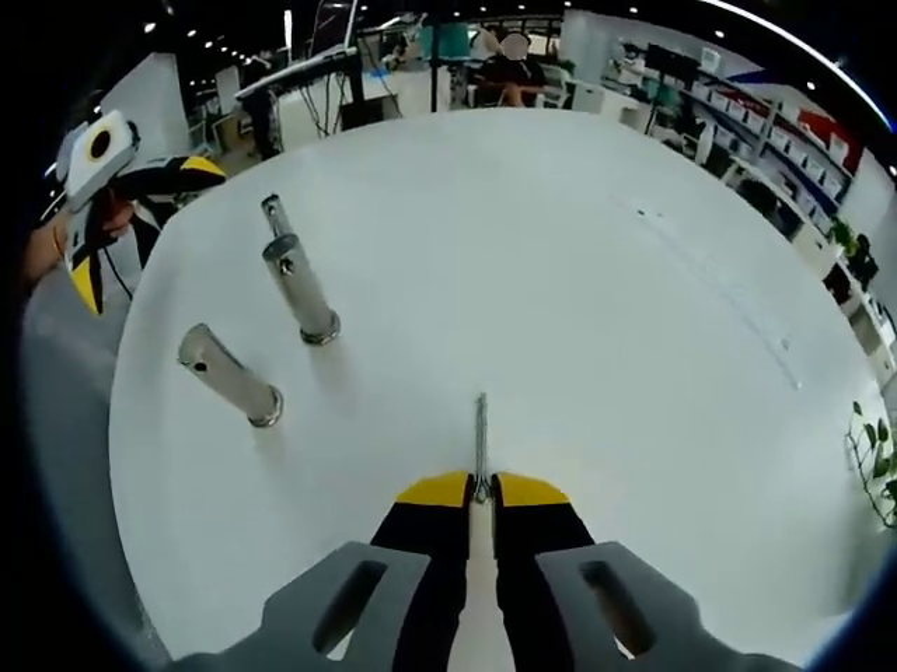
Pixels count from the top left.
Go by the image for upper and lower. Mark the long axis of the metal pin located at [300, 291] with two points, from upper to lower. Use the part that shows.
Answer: [278, 238] and [326, 343]
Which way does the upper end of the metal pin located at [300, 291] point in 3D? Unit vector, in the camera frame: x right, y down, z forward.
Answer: x=0.02, y=-0.58, z=-0.82
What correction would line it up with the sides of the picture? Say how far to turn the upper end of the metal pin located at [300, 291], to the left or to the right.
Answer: turn it right by 25°
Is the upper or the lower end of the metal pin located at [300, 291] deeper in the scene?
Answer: lower
